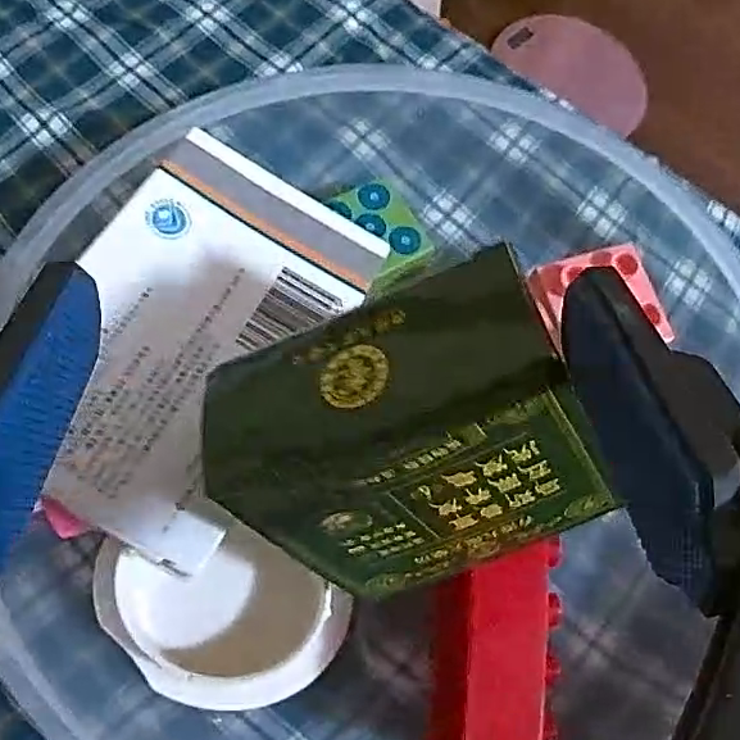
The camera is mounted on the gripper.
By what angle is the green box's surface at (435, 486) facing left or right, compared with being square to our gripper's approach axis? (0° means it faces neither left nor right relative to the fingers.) right by 3 deg
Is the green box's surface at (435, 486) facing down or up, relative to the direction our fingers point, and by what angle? down by 12 deg
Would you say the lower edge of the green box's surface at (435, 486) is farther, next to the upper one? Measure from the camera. yes
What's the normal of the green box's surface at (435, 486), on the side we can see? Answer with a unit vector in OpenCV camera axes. (0.11, 0.76, -0.65)
